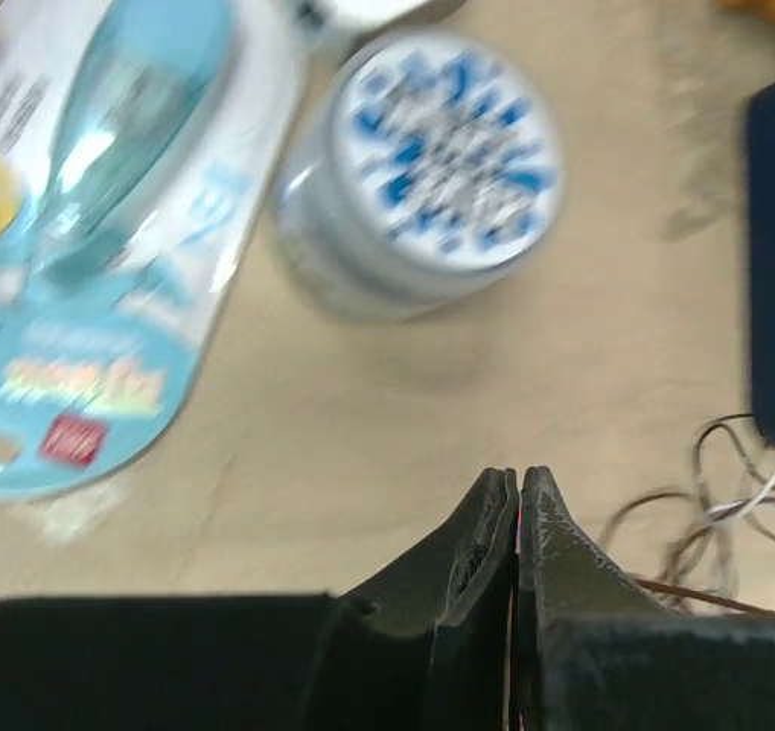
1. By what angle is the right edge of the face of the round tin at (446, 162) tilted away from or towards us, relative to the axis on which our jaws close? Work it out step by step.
Normal (right, down, forward): (0.31, -0.09, -0.95)
Line between the fingertips: (0.97, 0.00, -0.24)
Result: away by 32°
